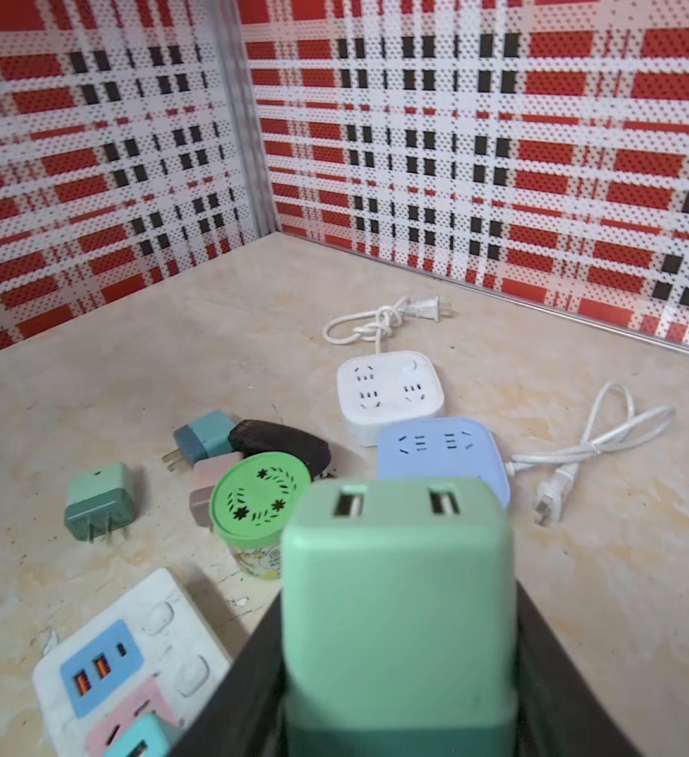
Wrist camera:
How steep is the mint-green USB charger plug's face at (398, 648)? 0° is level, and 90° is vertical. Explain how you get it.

Normal (right, down, forward): x=-0.12, y=0.05, z=-0.99
Up: x=-0.10, y=-0.79, z=-0.61
Result: 55°

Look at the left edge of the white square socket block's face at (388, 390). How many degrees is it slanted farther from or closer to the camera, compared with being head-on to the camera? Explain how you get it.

Normal (right, down, forward): x=-0.11, y=-0.78, z=-0.62
Result: Farther from the camera by 4°

